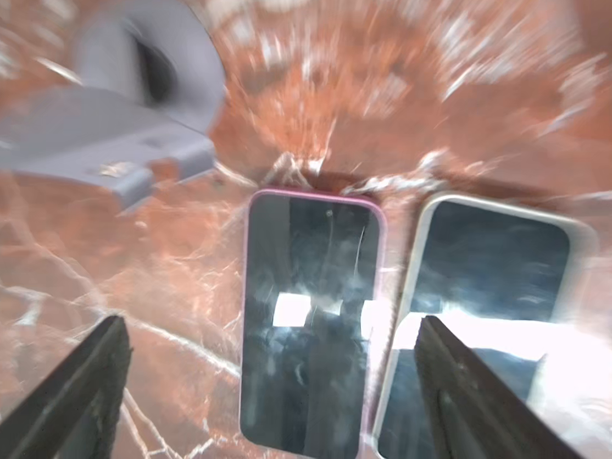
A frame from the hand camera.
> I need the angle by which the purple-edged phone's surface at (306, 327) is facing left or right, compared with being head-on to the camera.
7 deg left
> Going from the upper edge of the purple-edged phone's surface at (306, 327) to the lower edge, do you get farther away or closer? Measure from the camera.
Farther away
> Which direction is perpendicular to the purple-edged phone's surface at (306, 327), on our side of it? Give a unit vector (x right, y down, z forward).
x=-0.10, y=0.40, z=-0.91
